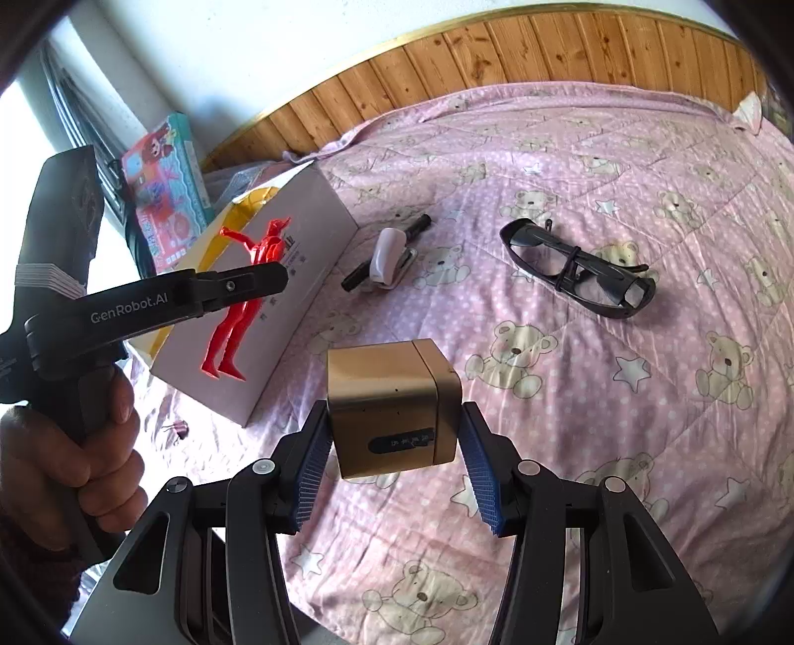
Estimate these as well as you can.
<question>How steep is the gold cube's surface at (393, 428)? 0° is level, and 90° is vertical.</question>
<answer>64°.</answer>
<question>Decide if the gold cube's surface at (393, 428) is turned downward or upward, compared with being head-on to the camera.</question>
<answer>Down.</answer>
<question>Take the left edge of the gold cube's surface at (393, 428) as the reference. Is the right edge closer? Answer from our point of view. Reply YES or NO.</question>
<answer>NO</answer>
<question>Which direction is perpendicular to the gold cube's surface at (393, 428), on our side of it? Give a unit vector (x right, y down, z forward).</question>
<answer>[0.15, 0.30, -0.94]</answer>
